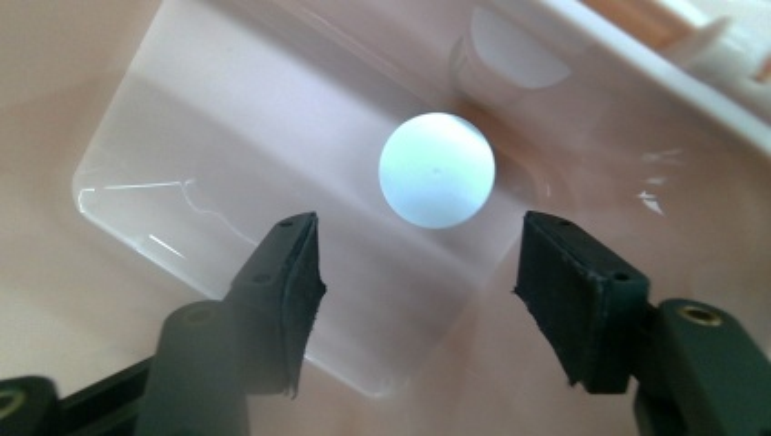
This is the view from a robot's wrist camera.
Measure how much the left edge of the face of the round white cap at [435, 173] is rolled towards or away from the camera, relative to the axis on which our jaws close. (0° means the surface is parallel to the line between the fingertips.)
away by 5 deg

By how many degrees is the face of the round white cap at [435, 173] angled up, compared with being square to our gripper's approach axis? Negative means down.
8

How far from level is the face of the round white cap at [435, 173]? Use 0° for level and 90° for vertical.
2 deg

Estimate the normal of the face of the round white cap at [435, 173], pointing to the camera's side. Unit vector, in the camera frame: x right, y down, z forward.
x=-0.07, y=0.17, z=-0.98

